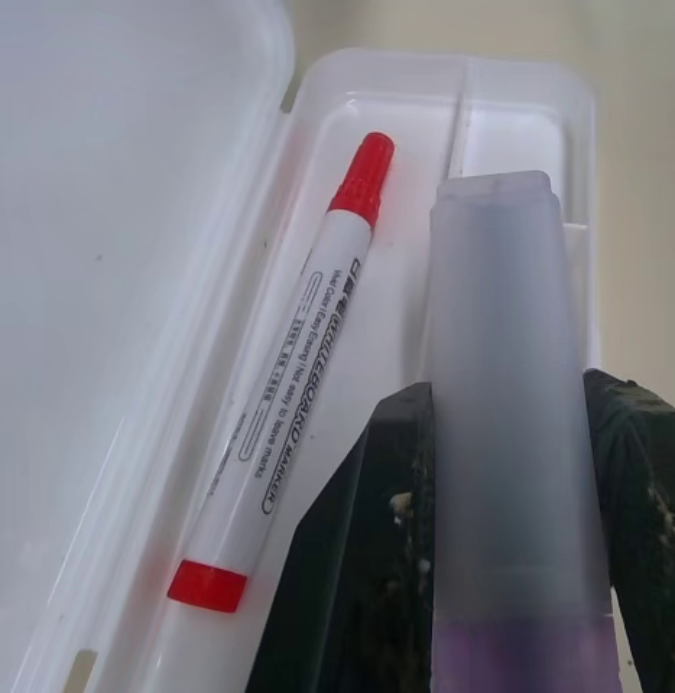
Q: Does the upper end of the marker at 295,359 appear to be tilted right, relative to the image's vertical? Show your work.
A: Ends: upper 381,133; lower 204,607
Result: yes
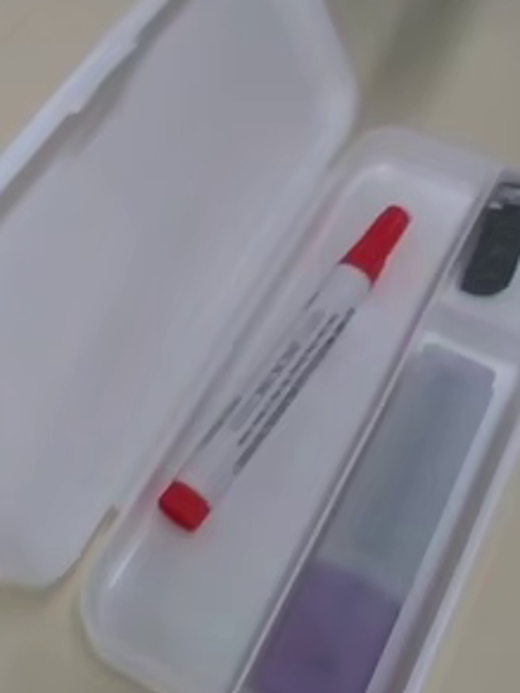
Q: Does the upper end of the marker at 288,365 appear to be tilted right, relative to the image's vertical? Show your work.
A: Ends: upper 404,209; lower 172,521
Result: yes
